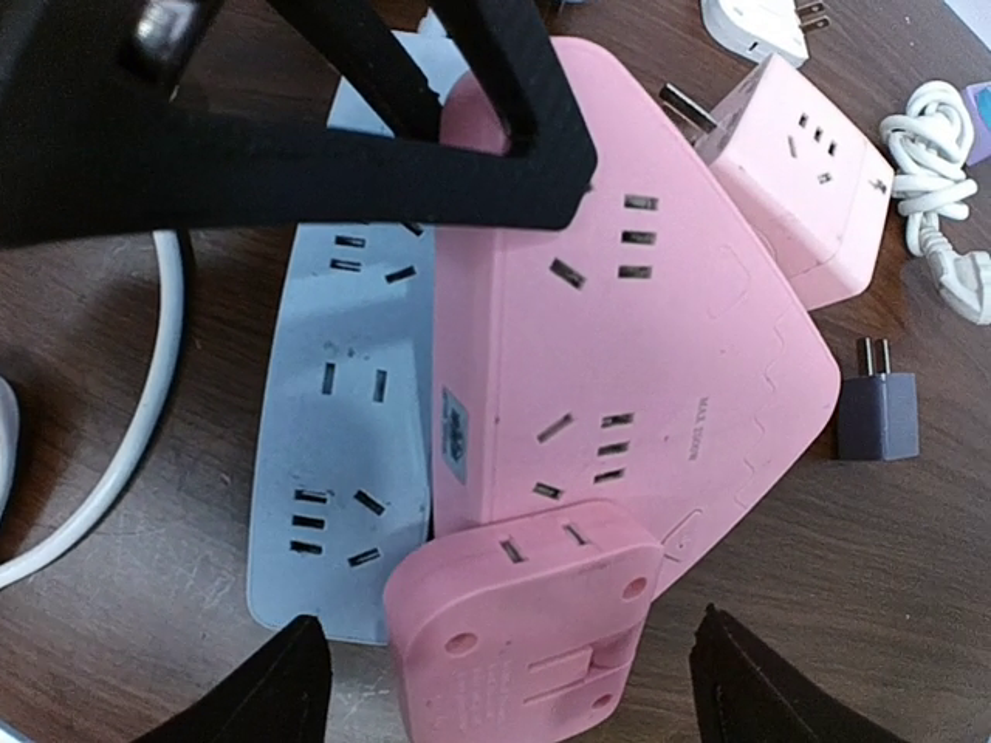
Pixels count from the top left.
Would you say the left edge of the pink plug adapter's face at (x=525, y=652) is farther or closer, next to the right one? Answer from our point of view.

closer

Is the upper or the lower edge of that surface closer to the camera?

upper

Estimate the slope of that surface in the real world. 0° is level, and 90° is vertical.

28°

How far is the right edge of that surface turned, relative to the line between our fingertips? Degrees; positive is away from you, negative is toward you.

23

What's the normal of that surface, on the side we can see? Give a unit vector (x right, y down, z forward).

x=0.38, y=0.31, z=-0.87

